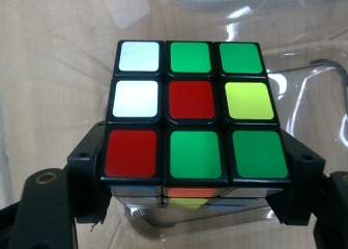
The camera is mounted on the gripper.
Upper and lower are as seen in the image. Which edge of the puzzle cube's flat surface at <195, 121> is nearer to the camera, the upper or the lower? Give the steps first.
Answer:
Normal (right, down, forward): [0.04, -0.46, -0.89]
Result: The lower edge
